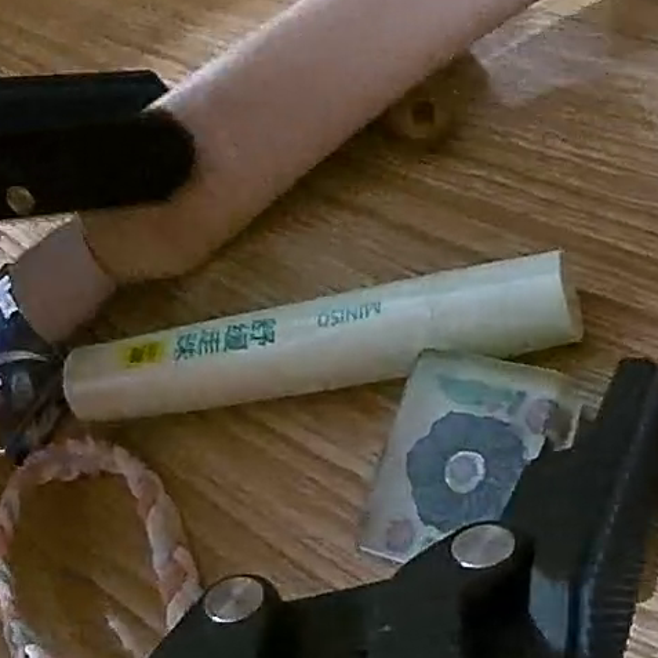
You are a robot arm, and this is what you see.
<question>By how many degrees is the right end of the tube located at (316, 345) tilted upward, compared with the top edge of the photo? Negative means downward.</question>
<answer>12</answer>
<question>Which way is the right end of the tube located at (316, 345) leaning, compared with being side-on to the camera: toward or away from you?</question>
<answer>Toward.</answer>
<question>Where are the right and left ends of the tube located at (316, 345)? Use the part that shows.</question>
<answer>(573, 290) and (65, 394)</answer>
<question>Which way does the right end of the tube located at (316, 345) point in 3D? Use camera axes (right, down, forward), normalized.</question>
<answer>(0.90, -0.20, -0.40)</answer>
